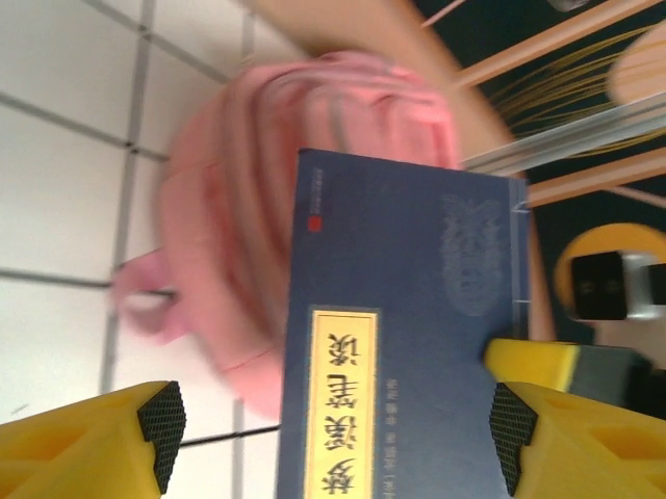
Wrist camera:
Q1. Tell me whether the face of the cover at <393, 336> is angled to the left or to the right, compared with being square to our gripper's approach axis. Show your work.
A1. Normal (right, down, forward): x=0.25, y=-0.16, z=-0.95
Fingers: x=0.00, y=-0.44, z=0.90
Result: Right.

